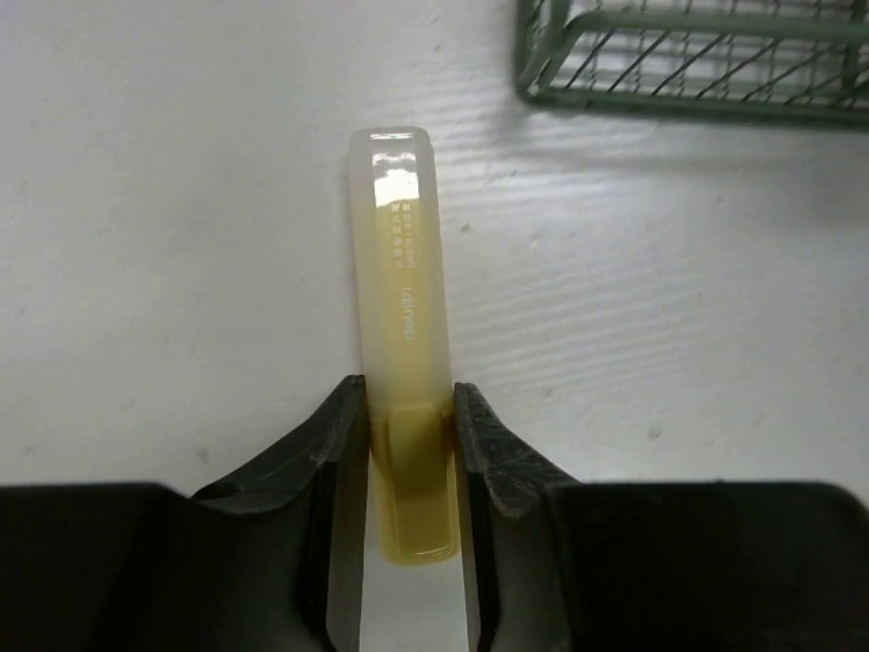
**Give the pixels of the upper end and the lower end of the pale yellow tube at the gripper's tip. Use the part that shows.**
389,127 and 424,564

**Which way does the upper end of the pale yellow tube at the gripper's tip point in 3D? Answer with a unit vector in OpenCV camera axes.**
x=-0.08, y=-1.00, z=0.04

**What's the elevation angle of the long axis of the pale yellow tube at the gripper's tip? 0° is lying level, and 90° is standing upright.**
4°.

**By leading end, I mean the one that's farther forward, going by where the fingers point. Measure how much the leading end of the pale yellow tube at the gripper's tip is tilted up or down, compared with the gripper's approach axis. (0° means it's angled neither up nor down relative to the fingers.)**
38° up.

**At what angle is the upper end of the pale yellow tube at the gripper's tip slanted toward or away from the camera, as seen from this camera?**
1° away.

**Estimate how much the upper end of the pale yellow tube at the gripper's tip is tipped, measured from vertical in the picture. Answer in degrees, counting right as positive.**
-5

